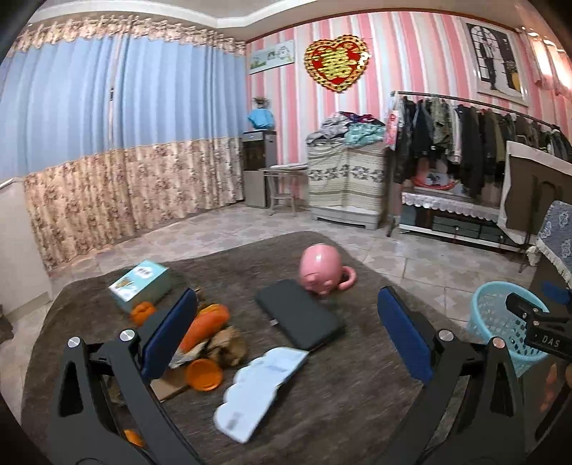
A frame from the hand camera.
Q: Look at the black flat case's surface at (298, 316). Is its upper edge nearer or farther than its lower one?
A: farther
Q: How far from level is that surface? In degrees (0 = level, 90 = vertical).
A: 4 deg
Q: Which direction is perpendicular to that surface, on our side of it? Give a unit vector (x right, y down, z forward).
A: (-0.10, -0.90, -0.43)
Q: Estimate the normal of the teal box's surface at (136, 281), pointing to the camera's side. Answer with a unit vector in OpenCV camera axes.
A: (0.05, -0.88, -0.47)
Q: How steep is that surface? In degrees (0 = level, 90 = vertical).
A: 8 deg
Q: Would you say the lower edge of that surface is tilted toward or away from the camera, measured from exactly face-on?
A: toward the camera
